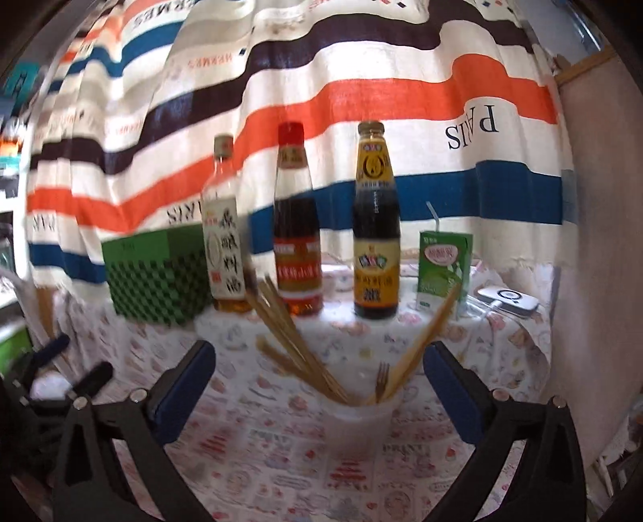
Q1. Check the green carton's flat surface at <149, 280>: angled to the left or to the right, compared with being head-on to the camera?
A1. to the left

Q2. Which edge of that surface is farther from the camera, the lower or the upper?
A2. the lower edge

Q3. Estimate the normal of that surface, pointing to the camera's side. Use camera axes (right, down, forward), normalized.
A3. [-0.11, 0.23, -0.97]

